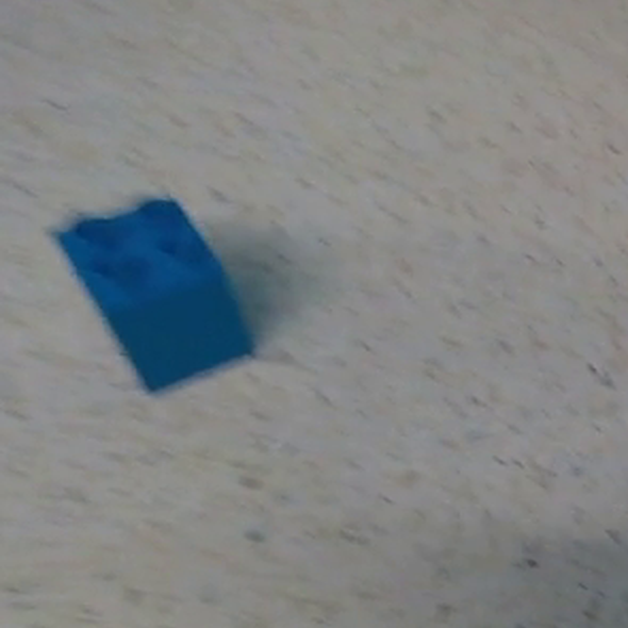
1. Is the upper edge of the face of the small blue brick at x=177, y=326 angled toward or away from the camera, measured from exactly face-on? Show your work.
Normal (right, down, forward): [0.41, 0.65, -0.63]
Result: Toward
